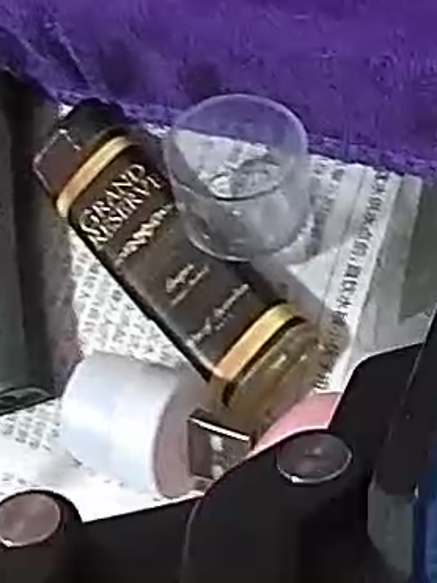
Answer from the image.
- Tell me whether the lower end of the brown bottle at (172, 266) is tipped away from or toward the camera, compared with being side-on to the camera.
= toward the camera
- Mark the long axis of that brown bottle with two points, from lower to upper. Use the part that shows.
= (296, 403) and (57, 121)
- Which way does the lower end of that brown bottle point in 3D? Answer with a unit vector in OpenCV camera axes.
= [0.57, 0.63, -0.53]
